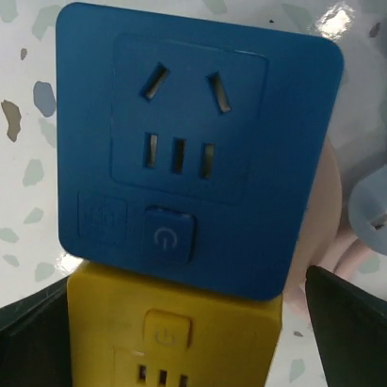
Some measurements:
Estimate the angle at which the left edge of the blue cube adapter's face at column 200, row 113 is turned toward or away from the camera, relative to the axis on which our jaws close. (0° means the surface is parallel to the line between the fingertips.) away by 10 deg
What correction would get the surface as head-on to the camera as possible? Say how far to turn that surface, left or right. turn it right by 10 deg
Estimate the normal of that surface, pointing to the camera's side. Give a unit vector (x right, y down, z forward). x=-0.20, y=0.29, z=-0.94
